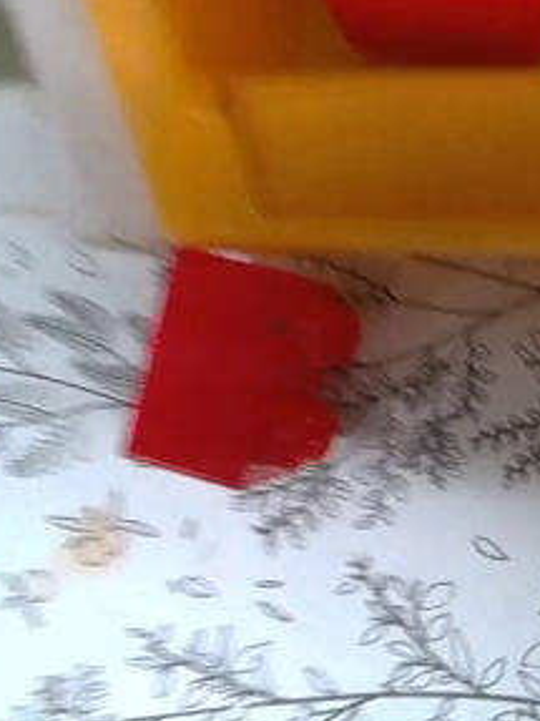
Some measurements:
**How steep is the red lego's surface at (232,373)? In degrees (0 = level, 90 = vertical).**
1°.

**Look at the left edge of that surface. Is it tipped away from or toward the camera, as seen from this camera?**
Away from the camera.

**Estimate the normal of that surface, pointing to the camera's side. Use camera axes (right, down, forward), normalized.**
x=-0.29, y=-0.03, z=-0.96

